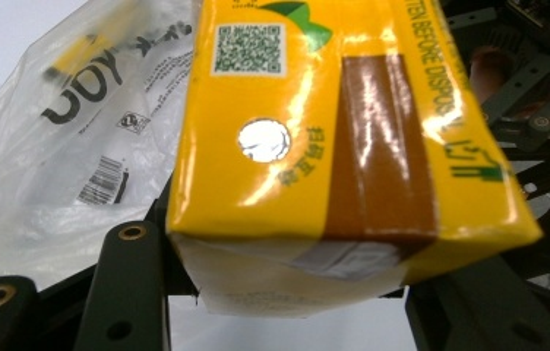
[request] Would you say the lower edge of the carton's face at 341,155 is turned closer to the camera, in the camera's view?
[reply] Yes
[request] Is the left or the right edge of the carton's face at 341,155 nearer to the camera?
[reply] The left edge
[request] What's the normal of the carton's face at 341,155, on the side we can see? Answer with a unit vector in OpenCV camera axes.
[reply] [0.08, -0.37, -0.93]
